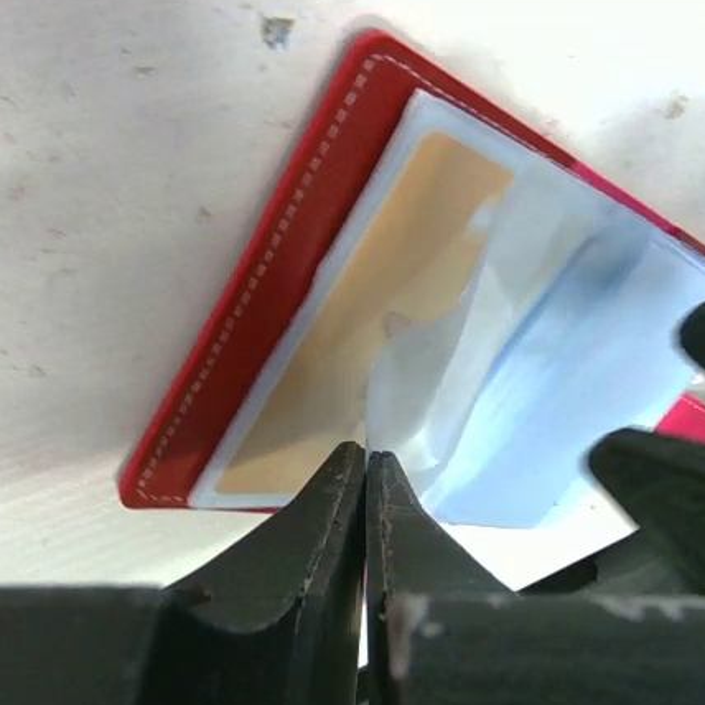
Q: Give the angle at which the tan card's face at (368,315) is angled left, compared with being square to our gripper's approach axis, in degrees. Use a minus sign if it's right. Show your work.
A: Normal (right, down, forward): (0.40, 0.59, -0.70)
Fingers: (0.05, -0.75, 0.66)
Result: -27
